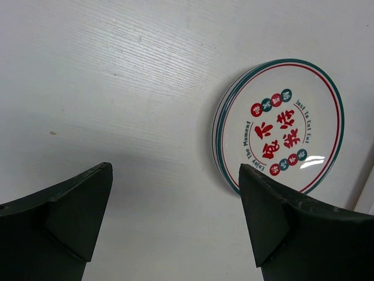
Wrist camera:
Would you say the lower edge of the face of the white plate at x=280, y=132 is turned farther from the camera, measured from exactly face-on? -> yes
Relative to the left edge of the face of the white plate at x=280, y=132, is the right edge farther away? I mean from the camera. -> yes
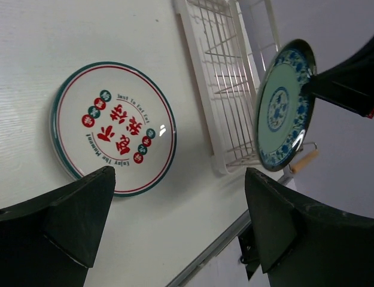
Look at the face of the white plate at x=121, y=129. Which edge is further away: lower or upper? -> upper
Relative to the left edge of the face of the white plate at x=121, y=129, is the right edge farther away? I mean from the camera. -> yes
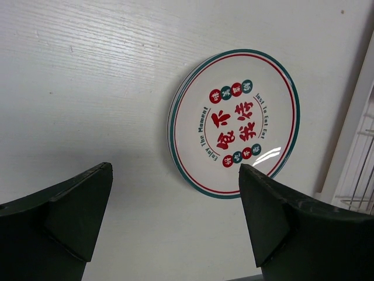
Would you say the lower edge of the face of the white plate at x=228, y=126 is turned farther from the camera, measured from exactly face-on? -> yes
